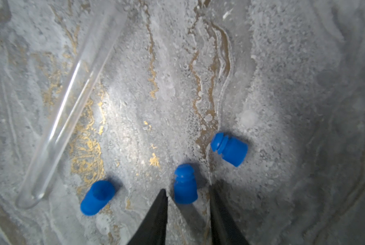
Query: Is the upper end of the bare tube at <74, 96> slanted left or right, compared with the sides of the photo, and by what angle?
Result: right by 24 degrees
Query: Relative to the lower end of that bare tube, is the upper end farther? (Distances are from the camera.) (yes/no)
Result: no
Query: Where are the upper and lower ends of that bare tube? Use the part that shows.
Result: <116, 3> and <23, 208>
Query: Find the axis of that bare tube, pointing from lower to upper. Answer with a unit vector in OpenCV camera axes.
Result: [0.51, -0.85, -0.16]
